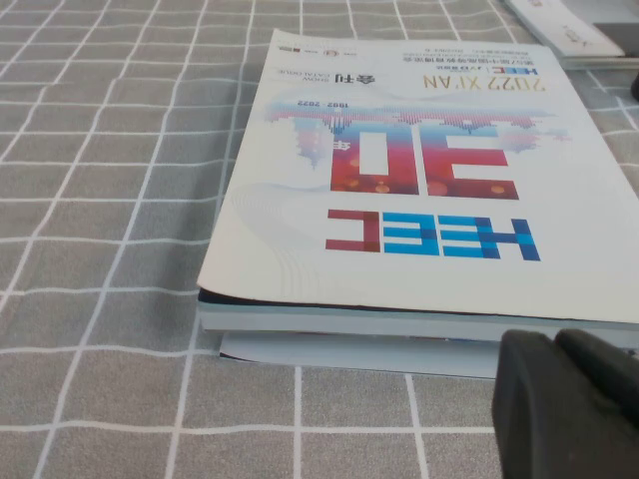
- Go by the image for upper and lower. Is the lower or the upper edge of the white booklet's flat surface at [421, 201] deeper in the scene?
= The upper edge.
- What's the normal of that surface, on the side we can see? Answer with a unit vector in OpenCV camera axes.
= x=-0.03, y=-0.77, z=-0.64
